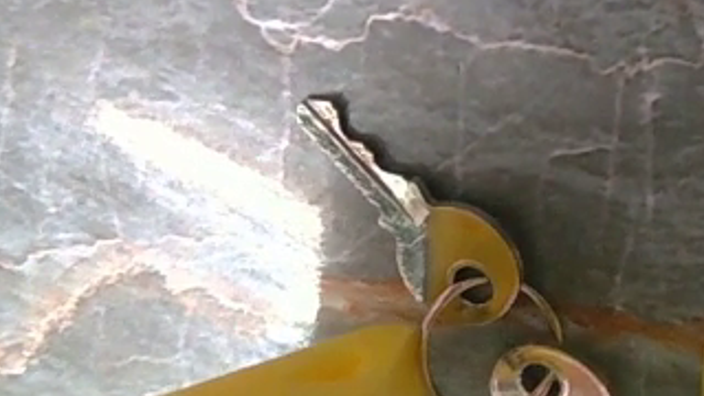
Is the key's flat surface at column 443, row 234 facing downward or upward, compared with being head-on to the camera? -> down
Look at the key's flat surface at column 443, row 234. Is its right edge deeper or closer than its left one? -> closer
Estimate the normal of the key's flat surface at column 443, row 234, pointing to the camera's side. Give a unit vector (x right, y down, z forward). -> (-0.42, 0.34, -0.84)
